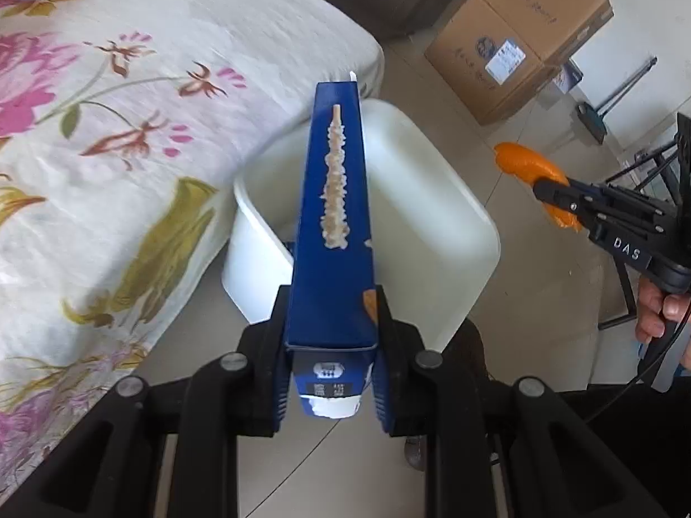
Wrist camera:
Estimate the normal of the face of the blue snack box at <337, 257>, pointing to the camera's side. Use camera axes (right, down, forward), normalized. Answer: (0.05, -0.58, -0.82)
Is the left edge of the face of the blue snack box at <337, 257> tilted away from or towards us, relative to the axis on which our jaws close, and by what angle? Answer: 0°
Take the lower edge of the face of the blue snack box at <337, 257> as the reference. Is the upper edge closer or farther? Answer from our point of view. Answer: farther
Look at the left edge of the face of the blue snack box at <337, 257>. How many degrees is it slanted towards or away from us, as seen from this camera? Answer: 2° towards us
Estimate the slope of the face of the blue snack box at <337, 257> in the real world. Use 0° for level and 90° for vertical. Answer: 26°
